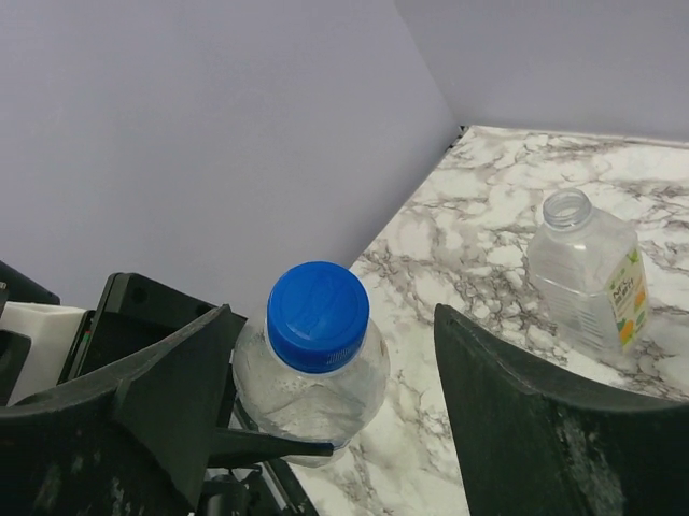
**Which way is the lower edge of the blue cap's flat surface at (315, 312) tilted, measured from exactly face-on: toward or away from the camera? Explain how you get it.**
Normal (right, down, forward): (-0.08, -0.41, -0.91)
Result: Toward the camera.

